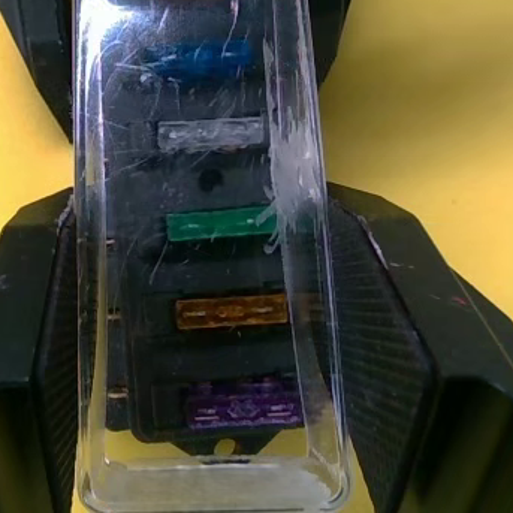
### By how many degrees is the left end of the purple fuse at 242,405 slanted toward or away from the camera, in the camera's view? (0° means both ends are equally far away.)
3° toward the camera

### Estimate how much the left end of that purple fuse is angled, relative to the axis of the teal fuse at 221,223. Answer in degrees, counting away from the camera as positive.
7

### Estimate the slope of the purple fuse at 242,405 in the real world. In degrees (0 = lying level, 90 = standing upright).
7°

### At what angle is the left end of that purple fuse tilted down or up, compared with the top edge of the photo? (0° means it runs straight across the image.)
2° down

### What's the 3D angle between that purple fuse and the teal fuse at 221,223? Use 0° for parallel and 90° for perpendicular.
9°

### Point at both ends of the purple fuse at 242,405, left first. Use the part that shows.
186,406 and 299,403

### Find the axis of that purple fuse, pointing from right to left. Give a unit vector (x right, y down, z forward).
x=-0.99, y=0.06, z=-0.10

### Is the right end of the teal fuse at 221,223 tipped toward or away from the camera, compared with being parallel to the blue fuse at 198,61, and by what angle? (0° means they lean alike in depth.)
0°

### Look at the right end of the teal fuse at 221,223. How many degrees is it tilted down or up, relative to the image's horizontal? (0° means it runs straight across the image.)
5° up

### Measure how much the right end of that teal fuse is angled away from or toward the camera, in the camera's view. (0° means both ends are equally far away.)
11° away from the camera

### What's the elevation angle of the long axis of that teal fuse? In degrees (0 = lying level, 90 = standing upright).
1°

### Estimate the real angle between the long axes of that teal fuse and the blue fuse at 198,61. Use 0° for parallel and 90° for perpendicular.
3°

